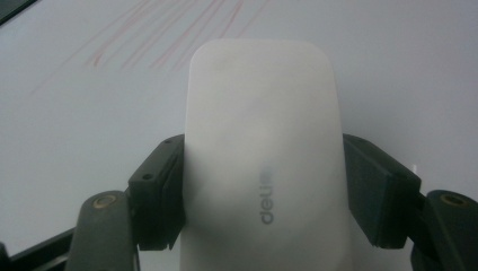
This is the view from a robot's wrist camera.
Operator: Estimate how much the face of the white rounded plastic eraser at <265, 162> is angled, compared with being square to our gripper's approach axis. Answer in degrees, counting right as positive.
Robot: 2
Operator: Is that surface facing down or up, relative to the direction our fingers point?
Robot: Up.
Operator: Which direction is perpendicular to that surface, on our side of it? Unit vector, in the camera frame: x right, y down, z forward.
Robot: x=0.03, y=-0.21, z=-0.98
